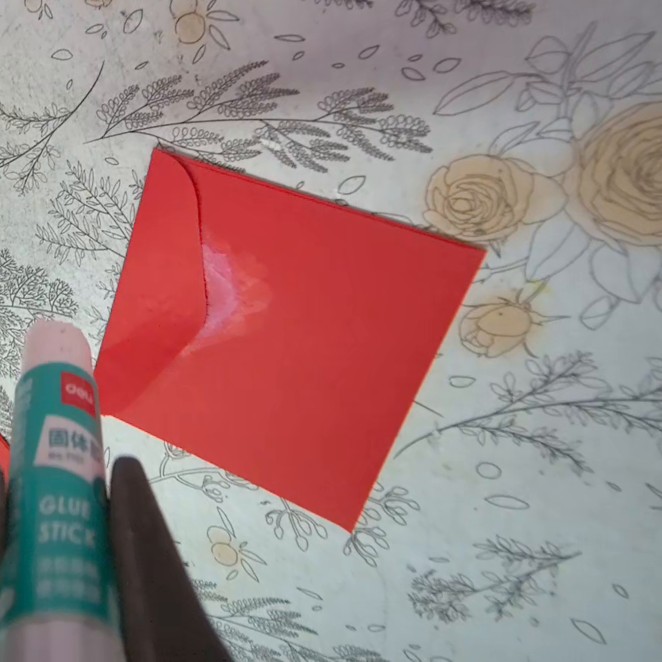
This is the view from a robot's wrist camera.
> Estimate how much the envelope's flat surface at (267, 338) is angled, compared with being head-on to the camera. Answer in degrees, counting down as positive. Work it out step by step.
Normal (right, down, forward): (0.07, 0.38, -0.92)
Result: 23
